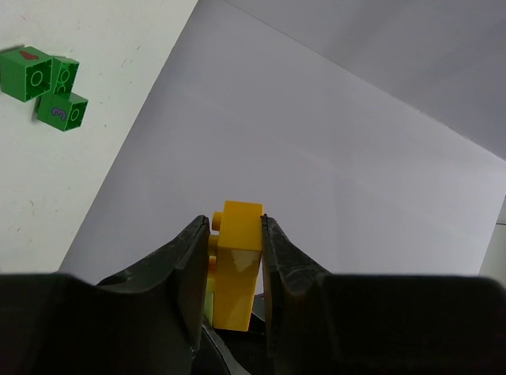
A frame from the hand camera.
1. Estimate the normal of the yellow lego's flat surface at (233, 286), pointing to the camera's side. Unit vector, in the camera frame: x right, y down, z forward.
x=0.00, y=0.51, z=-0.86
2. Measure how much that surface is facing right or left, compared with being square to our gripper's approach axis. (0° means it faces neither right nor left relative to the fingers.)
0 degrees.
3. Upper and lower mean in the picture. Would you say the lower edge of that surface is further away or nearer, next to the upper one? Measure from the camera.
Further away.
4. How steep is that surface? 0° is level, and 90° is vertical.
85 degrees.
